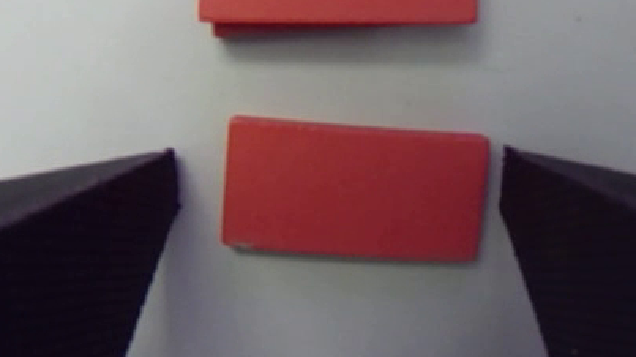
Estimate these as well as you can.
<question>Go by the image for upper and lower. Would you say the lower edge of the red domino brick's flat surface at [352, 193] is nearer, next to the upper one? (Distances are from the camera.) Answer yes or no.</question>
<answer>No</answer>
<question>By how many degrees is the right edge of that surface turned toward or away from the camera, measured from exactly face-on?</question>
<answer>3 deg away</answer>
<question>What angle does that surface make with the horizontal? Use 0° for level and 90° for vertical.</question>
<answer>2 deg</answer>
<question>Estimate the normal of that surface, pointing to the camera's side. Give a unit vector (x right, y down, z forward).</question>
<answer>(0.00, 0.17, -0.98)</answer>
